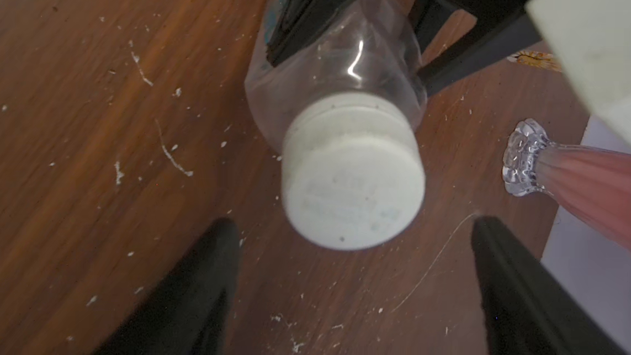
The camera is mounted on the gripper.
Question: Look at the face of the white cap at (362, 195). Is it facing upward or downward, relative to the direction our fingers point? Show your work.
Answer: Normal (right, down, forward): x=0.03, y=0.61, z=-0.79
Fingers: x=0.06, y=-0.73, z=0.68
Result: Upward.

